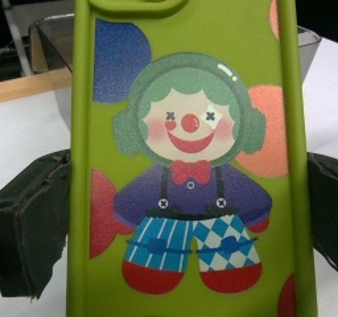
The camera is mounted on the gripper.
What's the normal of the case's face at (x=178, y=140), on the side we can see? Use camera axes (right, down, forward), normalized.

(0.01, -0.12, -0.99)

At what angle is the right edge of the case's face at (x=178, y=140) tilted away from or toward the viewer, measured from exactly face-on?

3° away

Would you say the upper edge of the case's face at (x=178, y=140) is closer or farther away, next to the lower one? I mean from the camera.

Farther away

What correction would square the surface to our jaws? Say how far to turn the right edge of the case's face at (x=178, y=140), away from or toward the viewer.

Turn it 1° away from the viewer

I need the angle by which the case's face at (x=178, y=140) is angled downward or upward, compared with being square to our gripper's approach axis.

24° up

